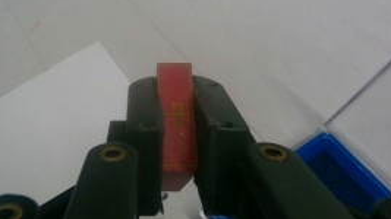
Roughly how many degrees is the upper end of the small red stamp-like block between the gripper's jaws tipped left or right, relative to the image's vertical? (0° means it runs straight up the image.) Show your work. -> Ends: upper (172, 62); lower (183, 190)
Result: 5° left
